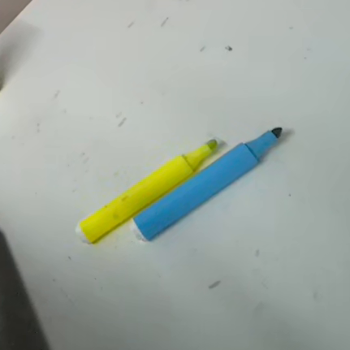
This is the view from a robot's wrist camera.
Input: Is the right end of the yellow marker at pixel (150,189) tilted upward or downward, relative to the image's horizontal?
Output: Upward
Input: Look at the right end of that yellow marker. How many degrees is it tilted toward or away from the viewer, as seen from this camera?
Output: Toward the viewer by 4 degrees
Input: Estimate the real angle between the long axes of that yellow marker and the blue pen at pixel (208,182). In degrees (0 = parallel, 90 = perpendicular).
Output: 3 degrees
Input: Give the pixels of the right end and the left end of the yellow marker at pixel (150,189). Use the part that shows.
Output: (219,143) and (82,235)
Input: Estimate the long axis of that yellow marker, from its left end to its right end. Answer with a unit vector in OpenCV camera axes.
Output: x=0.82, y=-0.56, z=-0.03
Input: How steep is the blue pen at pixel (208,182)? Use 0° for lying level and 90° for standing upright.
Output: 1 degree
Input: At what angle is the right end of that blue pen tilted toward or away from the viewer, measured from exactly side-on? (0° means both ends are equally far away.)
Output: Away from the viewer by 3 degrees
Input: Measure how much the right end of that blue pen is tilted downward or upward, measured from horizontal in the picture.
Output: Upward by 35 degrees
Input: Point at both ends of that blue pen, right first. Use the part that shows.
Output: (282,130) and (137,232)
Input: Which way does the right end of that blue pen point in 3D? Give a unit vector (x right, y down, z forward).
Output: x=0.81, y=-0.58, z=0.01
